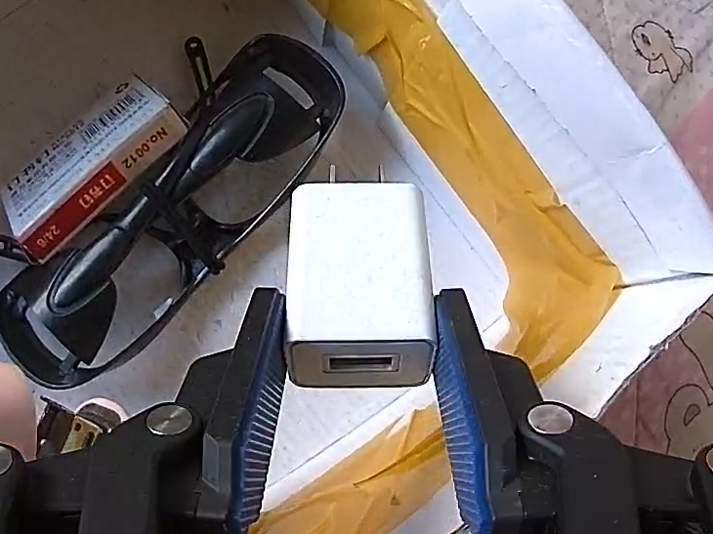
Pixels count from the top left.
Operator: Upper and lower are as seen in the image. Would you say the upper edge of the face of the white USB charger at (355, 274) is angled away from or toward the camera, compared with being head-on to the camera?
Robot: away
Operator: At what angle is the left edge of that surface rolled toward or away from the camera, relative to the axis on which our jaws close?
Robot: 1 degree away
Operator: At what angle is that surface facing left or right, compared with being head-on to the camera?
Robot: 1 degree left
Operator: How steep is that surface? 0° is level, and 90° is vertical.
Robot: 31 degrees
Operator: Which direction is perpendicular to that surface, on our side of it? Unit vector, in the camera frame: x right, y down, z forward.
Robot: (-0.01, -0.58, -0.81)
